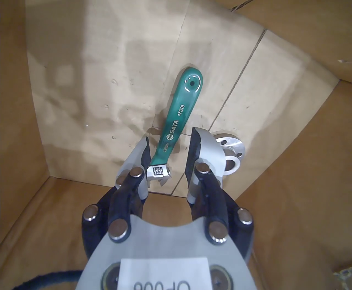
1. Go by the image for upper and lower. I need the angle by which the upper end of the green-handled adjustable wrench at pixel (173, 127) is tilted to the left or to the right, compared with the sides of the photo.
to the right by 22 deg
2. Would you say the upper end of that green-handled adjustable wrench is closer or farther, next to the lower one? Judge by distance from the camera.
closer
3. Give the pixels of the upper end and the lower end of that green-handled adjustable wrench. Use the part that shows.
(196, 69) and (151, 182)
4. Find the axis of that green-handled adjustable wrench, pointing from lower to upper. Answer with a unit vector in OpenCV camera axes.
(0.34, -0.76, -0.55)
